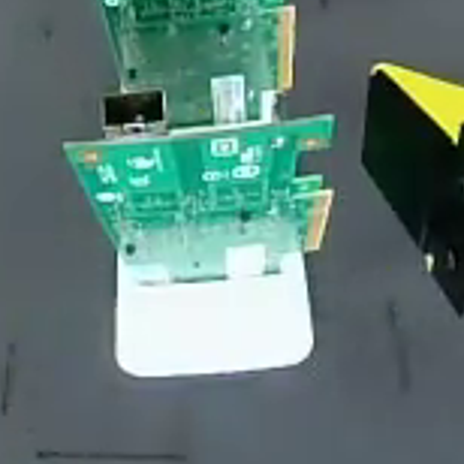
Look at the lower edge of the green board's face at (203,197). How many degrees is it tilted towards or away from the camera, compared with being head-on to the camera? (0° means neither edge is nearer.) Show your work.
Normal (right, down, forward): x=0.09, y=0.92, z=-0.38
Result: 64 degrees away

